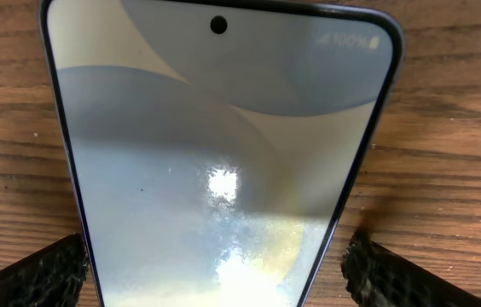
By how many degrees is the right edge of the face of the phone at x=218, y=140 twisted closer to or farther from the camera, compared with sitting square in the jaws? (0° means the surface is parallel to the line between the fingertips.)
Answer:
Closer by 1°
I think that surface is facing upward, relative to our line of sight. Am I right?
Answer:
Nope
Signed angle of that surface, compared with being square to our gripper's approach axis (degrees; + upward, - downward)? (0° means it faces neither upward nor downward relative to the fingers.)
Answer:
-1
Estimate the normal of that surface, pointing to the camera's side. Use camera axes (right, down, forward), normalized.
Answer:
x=0.03, y=0.46, z=-0.89
